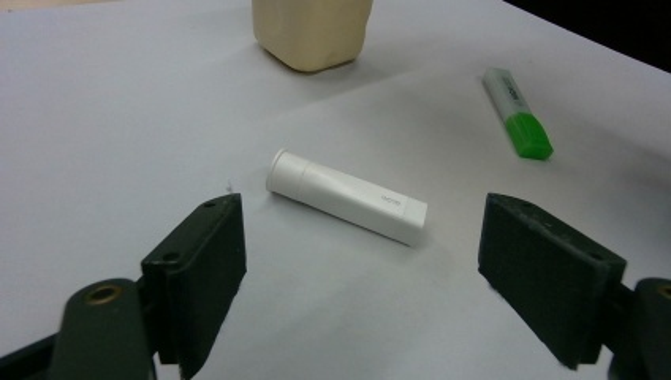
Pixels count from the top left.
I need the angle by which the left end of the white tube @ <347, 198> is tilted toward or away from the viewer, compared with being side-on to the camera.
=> 3° away.
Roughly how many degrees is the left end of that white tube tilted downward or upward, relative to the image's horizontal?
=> 22° up.
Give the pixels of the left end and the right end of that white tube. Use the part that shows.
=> <270, 168> and <425, 229>
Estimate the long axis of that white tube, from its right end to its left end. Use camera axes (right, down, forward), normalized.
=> [-0.93, -0.37, 0.09]
